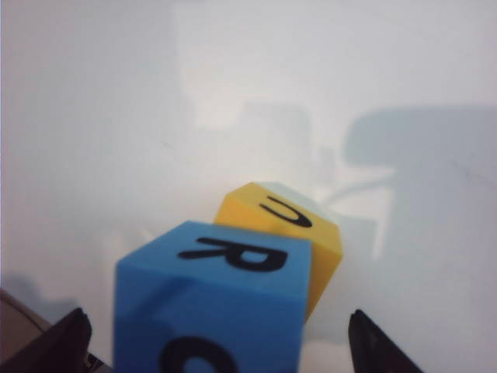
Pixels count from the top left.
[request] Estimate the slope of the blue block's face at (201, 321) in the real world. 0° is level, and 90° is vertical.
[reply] 1 deg
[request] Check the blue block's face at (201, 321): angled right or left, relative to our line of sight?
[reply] left
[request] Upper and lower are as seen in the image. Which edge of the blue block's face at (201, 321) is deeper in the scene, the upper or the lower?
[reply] the lower edge
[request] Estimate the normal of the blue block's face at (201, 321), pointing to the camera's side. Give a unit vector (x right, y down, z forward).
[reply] [-0.21, 0.11, -0.97]
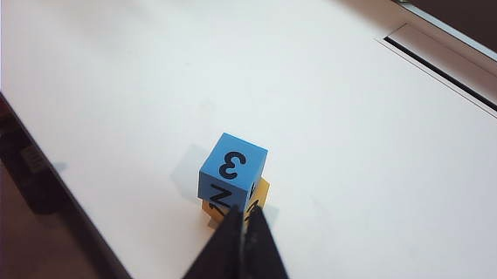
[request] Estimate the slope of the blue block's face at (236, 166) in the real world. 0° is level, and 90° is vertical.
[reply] 1 deg
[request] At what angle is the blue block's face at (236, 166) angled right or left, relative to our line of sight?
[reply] right by 5 deg
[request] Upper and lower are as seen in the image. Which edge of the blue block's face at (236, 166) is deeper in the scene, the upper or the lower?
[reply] the upper edge
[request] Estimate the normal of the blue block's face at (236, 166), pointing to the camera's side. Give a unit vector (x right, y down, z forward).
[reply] [0.10, -0.61, -0.79]
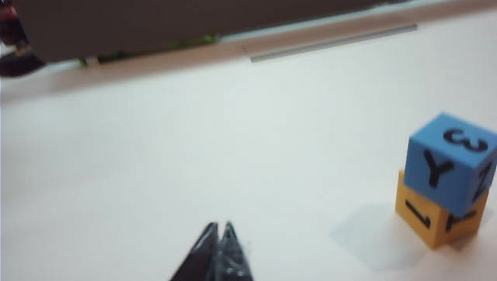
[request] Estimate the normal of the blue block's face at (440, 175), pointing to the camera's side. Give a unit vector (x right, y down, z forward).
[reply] [-0.83, 0.42, -0.38]
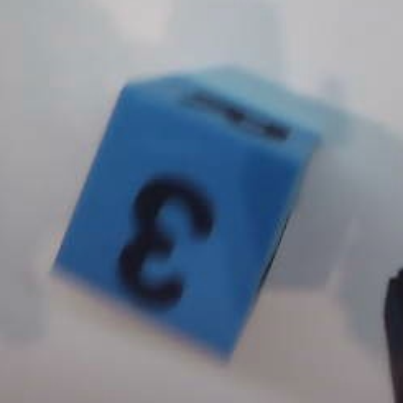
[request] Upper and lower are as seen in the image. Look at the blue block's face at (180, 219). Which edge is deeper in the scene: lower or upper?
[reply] the lower edge
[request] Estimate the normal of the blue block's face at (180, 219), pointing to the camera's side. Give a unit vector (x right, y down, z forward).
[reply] [-0.27, 0.17, -0.95]
